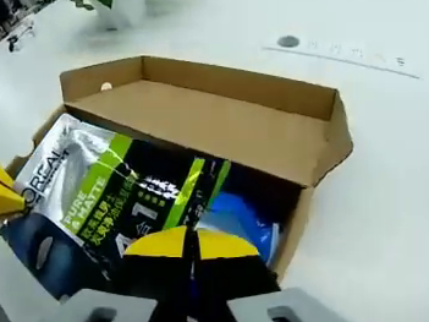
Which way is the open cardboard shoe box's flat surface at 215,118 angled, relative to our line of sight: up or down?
up
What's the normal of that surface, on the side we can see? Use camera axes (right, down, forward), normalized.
x=0.07, y=-0.86, z=-0.51
